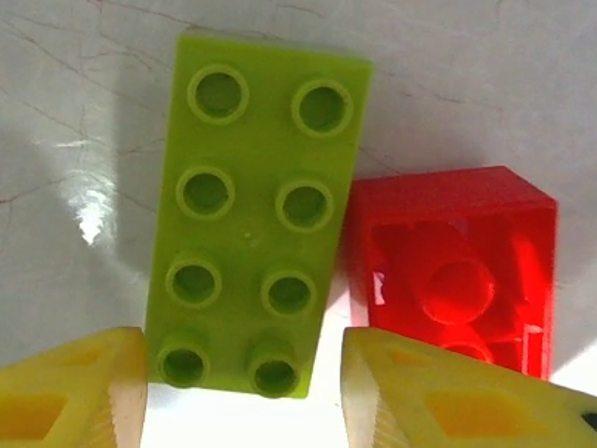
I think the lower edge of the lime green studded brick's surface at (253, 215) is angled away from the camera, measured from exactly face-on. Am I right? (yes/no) Yes.
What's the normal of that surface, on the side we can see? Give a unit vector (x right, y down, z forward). (0.09, 0.39, -0.91)
